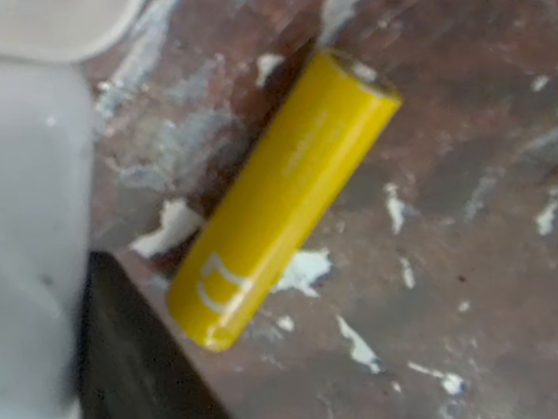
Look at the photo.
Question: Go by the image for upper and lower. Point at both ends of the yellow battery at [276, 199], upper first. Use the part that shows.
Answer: [364, 65] and [187, 334]

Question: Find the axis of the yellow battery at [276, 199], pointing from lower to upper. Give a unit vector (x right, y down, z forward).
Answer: (0.53, -0.75, -0.39)

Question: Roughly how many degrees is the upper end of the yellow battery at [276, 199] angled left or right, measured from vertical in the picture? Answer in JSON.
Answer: {"direction": "right", "degrees": 33}

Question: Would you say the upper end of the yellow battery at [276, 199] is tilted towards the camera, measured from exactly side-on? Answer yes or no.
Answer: Yes.

